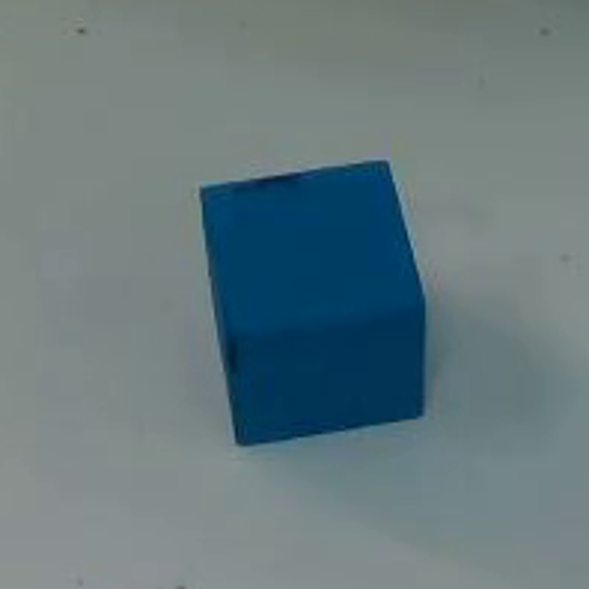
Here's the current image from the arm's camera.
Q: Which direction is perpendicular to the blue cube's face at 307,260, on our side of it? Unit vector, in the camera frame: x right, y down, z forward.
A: x=-0.04, y=-0.61, z=-0.79
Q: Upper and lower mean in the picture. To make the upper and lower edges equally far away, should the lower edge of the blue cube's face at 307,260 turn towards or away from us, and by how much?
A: Turn it away from us by 39 degrees.
